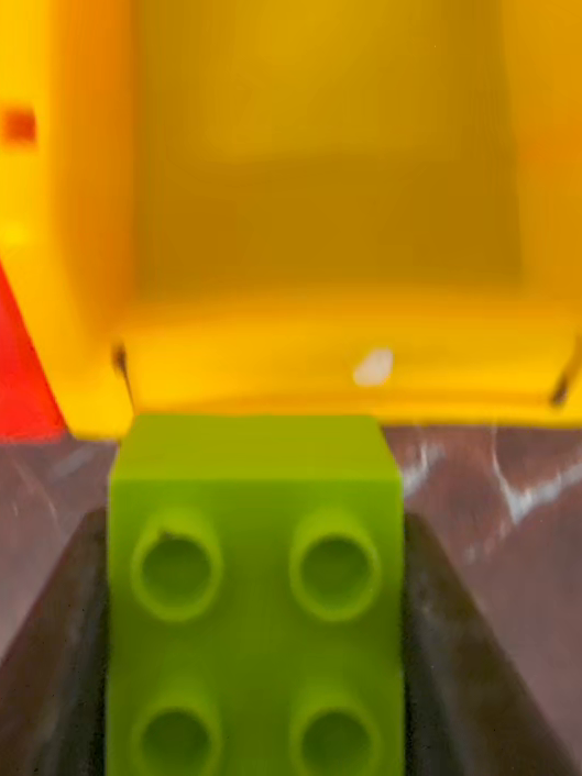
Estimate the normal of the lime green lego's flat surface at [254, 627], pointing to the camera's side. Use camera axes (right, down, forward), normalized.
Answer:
x=0.06, y=0.20, z=-0.98
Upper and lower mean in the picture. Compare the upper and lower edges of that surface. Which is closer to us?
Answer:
Upper.
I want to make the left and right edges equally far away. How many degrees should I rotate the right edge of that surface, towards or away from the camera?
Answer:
Turn it 1° towards the camera.
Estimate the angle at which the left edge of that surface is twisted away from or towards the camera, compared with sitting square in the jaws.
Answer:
0°.
